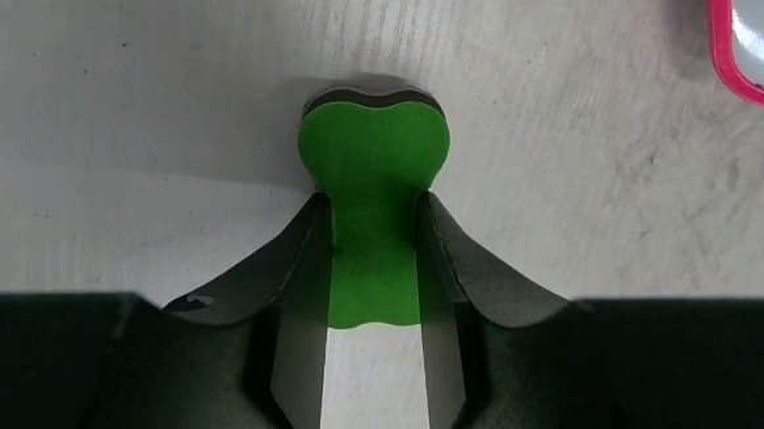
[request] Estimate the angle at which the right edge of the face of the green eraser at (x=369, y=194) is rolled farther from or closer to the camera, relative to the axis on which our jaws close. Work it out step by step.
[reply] Normal (right, down, forward): x=0.03, y=0.47, z=-0.88
Line between the fingertips: x=1.00, y=0.00, z=0.00
Result: Farther by 2°
